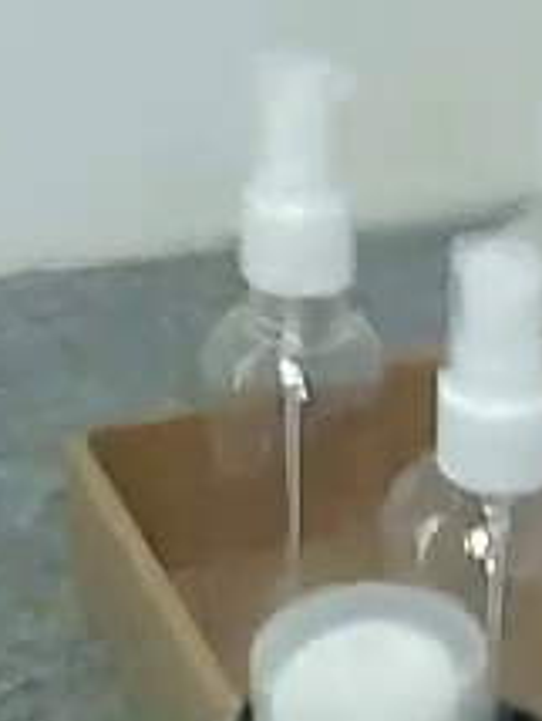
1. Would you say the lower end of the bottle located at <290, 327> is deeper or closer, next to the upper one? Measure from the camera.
deeper
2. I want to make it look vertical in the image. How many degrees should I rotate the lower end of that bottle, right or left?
turn it 3 deg right
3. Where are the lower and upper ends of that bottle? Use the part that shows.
<279, 587> and <302, 57>
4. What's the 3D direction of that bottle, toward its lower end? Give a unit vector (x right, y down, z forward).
[-0.03, 0.84, 0.54]
